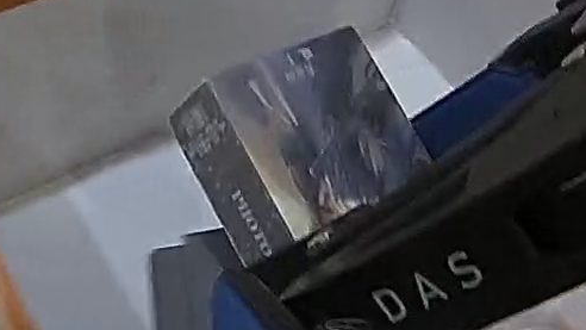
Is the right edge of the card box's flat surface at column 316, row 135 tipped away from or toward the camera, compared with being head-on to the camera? away
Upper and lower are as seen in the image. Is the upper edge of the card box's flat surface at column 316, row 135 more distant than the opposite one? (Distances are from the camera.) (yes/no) yes
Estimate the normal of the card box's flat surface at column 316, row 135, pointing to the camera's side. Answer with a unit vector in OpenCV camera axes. x=0.40, y=-0.43, z=-0.81
